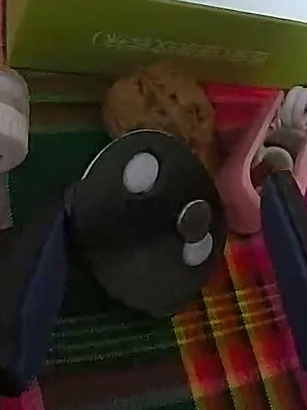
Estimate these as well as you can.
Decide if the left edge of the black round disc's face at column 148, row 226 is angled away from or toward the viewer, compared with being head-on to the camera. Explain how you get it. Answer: Normal (right, down, forward): [0.39, 0.15, -0.91]
Result: toward
